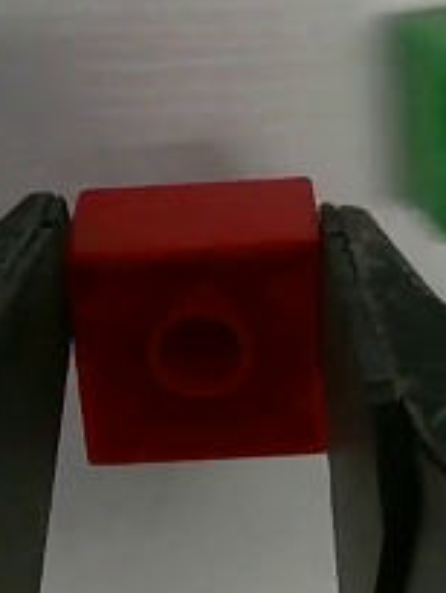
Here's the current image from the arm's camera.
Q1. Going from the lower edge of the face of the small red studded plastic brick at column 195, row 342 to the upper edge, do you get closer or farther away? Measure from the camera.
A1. closer

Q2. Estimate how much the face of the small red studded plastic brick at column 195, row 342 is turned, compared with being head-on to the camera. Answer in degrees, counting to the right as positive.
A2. 0

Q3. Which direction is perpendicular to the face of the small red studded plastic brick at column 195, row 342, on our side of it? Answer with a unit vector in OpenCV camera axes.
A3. [0.02, 0.53, -0.85]

